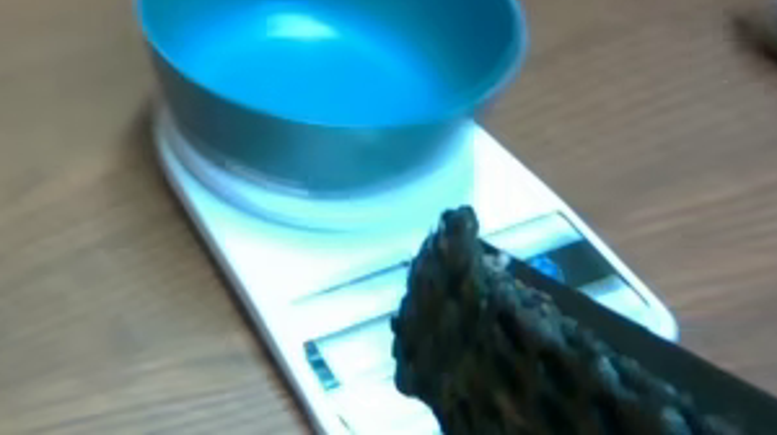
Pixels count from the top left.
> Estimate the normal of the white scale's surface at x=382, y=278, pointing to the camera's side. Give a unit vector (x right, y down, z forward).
(0.22, -0.59, -0.78)
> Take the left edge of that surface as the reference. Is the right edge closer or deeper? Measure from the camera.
deeper
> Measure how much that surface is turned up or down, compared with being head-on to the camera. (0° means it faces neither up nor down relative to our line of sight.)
33 degrees up
